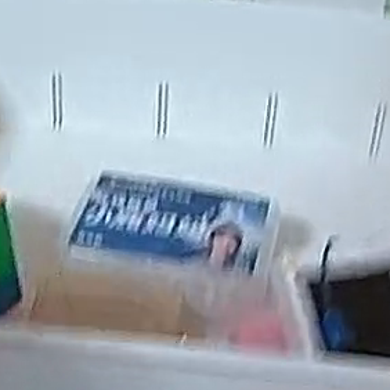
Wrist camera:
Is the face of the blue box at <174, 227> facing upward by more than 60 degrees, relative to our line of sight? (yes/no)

no

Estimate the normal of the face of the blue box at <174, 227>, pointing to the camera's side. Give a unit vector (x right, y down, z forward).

x=0.04, y=-0.78, z=-0.62

